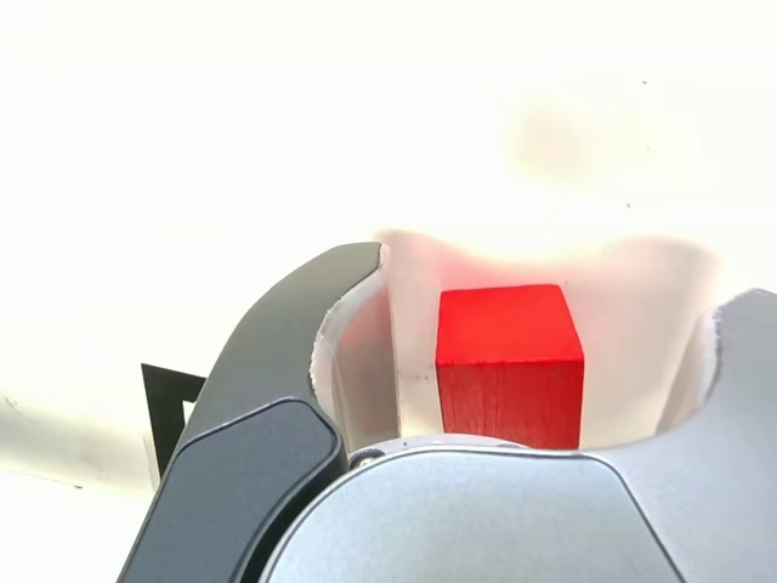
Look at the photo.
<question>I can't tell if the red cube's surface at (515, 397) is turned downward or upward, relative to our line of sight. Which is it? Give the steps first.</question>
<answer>Normal (right, down, forward): [-0.13, 0.44, -0.89]
Result: down</answer>
